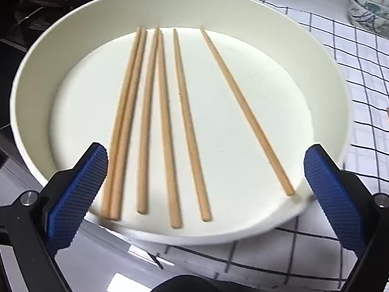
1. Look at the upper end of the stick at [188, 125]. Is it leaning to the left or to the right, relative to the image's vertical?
left
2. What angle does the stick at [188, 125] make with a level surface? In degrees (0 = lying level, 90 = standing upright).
0°
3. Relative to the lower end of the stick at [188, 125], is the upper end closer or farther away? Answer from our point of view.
farther away
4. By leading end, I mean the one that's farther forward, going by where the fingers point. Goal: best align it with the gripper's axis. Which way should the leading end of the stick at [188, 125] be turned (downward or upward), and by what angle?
turn it 27° down
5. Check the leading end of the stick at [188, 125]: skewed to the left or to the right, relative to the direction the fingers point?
left
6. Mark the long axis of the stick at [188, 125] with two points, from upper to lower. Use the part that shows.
[173, 29] and [206, 221]
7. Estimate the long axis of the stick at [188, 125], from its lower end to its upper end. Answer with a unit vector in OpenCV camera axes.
(-0.15, -0.84, 0.52)
